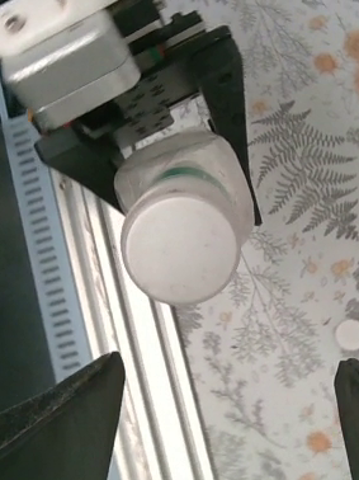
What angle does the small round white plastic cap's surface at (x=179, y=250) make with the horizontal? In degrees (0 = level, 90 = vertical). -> 27 degrees
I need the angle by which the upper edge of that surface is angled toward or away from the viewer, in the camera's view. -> Toward by 13 degrees
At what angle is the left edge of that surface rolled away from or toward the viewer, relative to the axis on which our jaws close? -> Toward by 5 degrees
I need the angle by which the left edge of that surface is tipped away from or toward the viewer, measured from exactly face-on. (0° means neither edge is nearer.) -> Away by 1 degree
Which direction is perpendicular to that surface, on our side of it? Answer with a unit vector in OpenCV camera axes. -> [-0.02, 0.20, -0.98]
